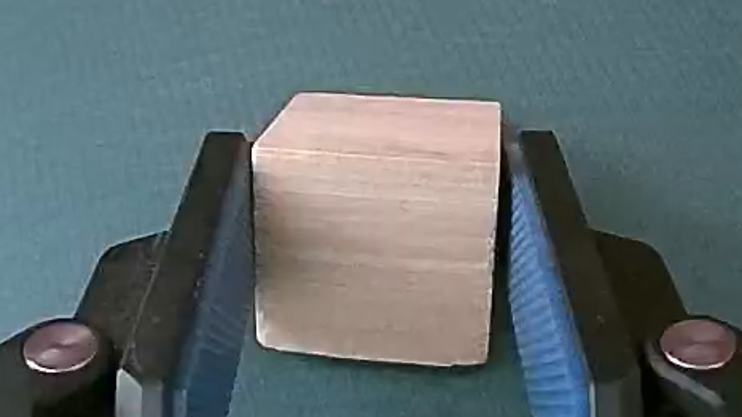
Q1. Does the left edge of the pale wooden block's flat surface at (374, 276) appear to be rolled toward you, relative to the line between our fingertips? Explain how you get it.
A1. Normal (right, down, forward): x=-0.15, y=0.44, z=-0.89
Line between the fingertips: x=1.00, y=0.01, z=0.00
Result: no

